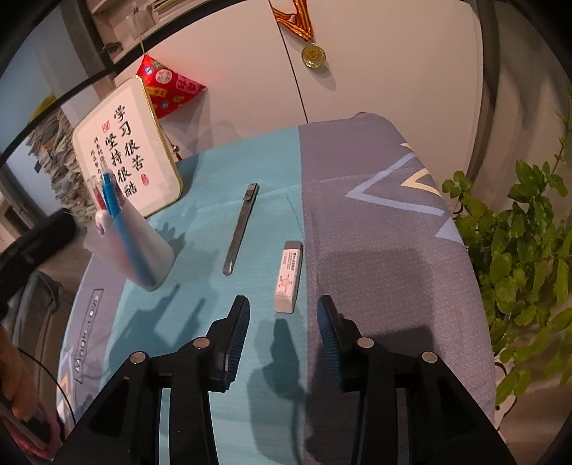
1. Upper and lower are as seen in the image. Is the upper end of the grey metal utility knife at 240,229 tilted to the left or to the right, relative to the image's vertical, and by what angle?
17° to the right.
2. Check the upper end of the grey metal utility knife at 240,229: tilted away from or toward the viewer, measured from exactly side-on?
Away from the viewer.
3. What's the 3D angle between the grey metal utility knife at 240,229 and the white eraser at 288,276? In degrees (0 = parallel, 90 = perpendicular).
1°.
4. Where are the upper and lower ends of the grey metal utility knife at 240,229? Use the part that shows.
255,182 and 226,275
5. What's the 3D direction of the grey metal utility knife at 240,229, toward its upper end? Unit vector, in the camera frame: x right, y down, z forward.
[0.15, -0.82, 0.56]
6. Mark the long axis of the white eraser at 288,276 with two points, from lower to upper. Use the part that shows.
282,313 and 294,240
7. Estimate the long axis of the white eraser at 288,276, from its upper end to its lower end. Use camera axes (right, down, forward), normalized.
[-0.16, 0.81, -0.57]
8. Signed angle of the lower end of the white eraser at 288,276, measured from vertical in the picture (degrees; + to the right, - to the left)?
-10
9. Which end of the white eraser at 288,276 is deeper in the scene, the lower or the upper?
The upper end.
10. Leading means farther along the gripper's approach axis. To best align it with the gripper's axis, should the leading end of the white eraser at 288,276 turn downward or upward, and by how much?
Turn it 43° downward.
